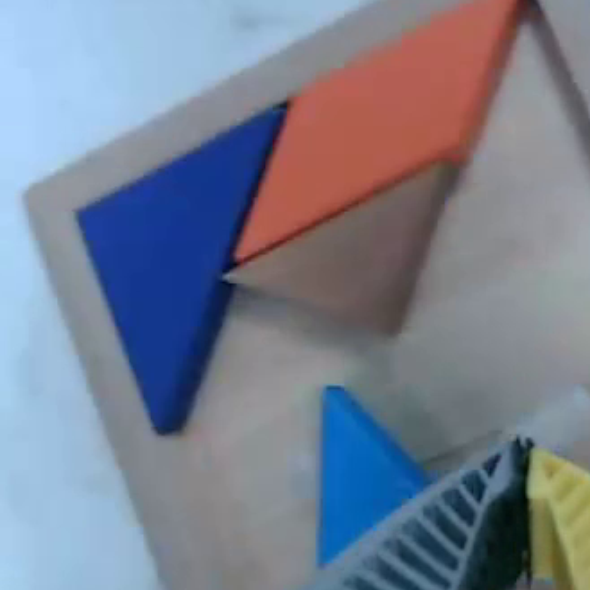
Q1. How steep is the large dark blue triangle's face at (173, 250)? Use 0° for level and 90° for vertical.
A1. 1 deg

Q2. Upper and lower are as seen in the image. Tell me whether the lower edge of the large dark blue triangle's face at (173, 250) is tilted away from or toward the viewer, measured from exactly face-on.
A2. toward the viewer

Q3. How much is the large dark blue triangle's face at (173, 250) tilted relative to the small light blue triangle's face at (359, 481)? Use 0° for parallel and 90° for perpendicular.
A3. 5 deg

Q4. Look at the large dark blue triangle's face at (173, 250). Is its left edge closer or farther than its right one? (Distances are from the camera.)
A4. farther

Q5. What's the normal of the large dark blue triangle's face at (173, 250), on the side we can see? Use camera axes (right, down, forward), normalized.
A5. [-0.46, -0.12, -0.88]

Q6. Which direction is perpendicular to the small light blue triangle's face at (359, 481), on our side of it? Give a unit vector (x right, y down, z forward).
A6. [-0.52, -0.16, -0.84]

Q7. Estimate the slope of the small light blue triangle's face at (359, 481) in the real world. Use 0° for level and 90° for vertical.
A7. 5 deg

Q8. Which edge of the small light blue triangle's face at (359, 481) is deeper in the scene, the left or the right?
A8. the left edge

